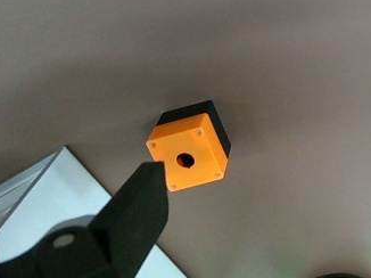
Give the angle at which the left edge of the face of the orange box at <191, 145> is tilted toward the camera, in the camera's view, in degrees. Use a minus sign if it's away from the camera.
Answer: -15
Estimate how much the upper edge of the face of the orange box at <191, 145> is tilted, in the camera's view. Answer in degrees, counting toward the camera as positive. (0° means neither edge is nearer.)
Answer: 36
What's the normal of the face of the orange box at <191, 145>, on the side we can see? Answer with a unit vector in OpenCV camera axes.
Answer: x=-0.22, y=0.57, z=-0.79
